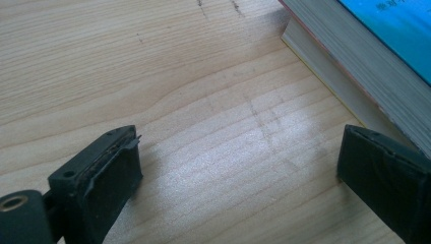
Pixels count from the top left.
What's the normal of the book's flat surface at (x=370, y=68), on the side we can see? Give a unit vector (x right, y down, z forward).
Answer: [-0.88, 0.40, -0.27]
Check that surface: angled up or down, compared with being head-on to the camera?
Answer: down
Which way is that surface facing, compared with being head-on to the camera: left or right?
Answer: left
